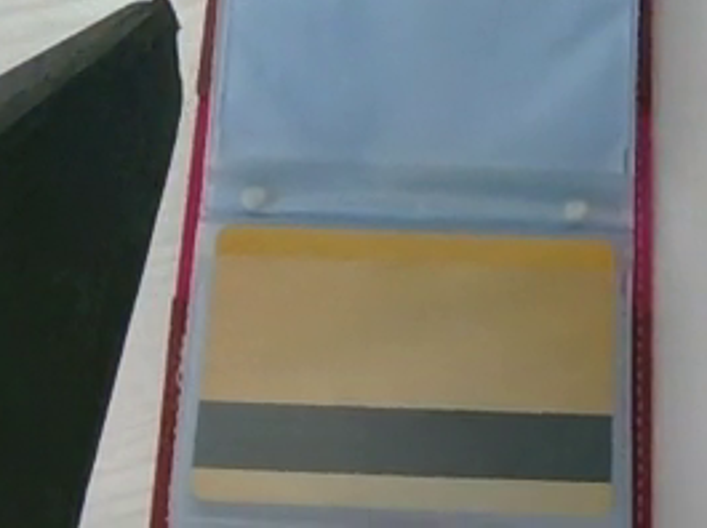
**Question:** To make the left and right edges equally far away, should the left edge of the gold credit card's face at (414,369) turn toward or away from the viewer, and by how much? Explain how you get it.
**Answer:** Normal (right, down, forward): (-0.14, 0.01, -0.99)
Result: Turn it toward the viewer by 5°

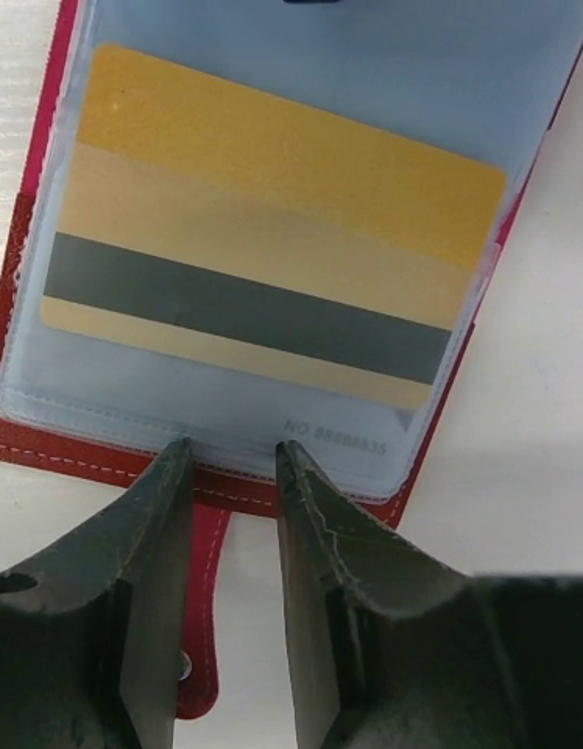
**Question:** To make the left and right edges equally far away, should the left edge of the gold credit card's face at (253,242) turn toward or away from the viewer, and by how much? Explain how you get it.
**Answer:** Normal (right, down, forward): (0.19, 0.31, -0.93)
Result: Turn it away from the viewer by 8°

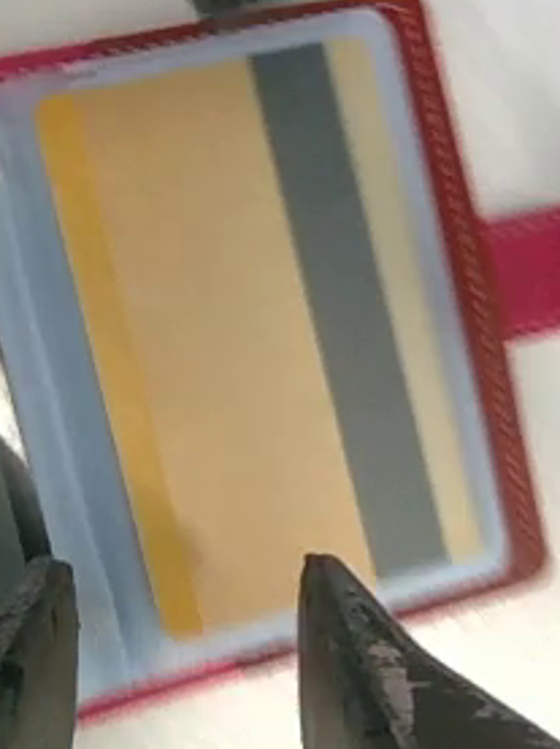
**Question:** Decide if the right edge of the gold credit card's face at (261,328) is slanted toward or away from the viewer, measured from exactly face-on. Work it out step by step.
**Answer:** Normal (right, down, forward): (0.31, -0.04, -0.95)
Result: Away from the viewer

